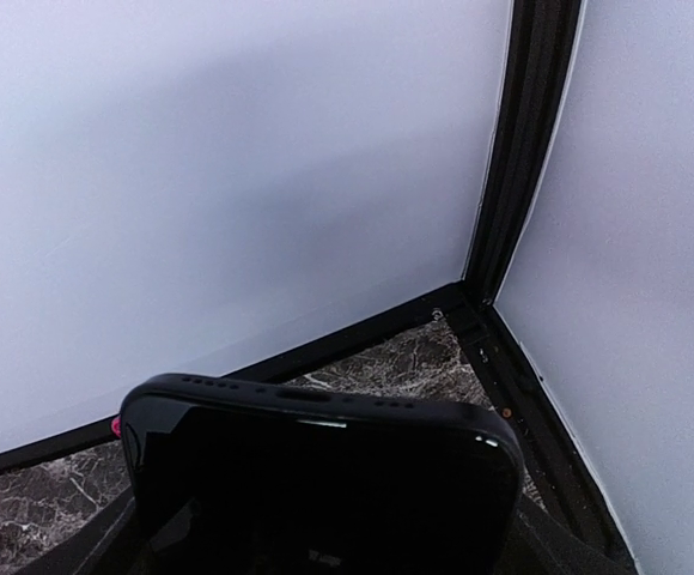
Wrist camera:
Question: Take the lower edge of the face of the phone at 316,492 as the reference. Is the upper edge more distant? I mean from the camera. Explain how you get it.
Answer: Normal (right, down, forward): x=-0.13, y=0.17, z=-0.98
Result: Nope

